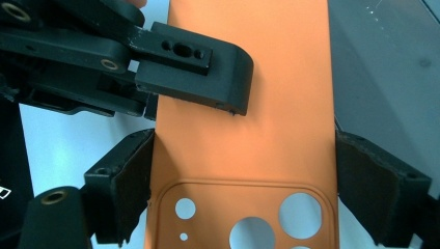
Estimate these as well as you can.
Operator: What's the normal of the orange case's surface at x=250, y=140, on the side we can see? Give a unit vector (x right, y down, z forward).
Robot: (0.00, -0.12, -0.99)
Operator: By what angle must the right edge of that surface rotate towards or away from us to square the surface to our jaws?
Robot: 0°.
